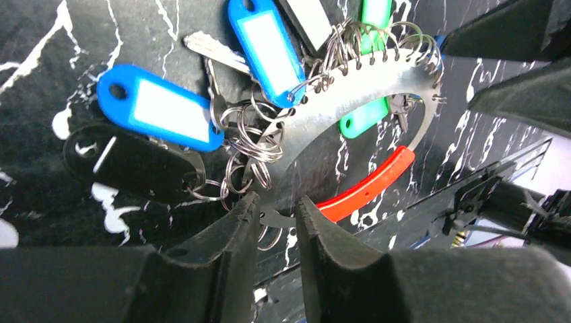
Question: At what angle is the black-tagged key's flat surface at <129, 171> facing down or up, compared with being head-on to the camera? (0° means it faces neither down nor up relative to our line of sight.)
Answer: down by 20 degrees

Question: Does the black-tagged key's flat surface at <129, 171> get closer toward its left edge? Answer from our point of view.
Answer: yes

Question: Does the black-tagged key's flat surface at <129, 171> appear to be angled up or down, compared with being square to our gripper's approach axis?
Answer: up

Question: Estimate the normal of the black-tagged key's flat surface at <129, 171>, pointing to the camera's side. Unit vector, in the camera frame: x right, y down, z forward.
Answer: [0.57, 0.32, -0.76]

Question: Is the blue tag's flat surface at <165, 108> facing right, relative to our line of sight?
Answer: yes

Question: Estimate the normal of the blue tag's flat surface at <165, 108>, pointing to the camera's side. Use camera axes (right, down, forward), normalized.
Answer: [0.74, 0.10, -0.66]

